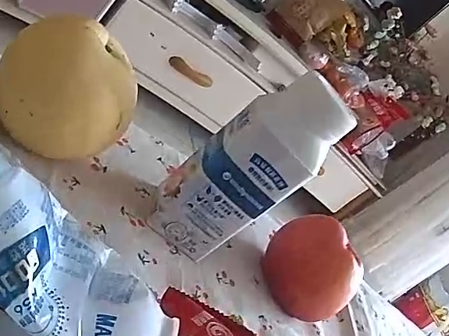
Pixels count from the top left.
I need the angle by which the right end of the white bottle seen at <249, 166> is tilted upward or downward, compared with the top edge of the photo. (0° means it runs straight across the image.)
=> 38° up
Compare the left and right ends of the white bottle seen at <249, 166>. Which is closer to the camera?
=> right
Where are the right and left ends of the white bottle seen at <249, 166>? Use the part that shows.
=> <339, 96> and <159, 236>
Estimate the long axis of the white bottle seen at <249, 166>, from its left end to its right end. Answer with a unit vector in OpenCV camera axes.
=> (0.75, -0.60, -0.28)
